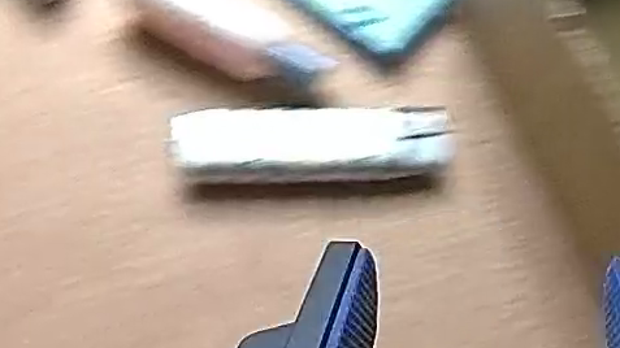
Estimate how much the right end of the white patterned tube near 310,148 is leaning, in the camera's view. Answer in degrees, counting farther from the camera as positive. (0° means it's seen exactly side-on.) 7
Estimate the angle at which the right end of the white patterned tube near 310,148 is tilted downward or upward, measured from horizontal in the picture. 0°
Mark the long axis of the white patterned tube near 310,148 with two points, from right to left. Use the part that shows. 453,146 and 168,148
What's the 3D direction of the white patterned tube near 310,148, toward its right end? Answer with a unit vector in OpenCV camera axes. [0.99, -0.02, 0.12]
